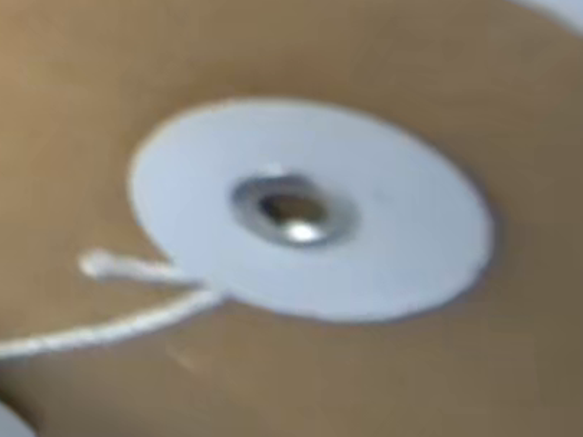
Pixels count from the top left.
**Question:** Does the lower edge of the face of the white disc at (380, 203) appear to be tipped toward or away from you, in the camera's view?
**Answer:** away

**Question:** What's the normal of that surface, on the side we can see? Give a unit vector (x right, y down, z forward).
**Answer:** (0.02, 0.72, -0.69)

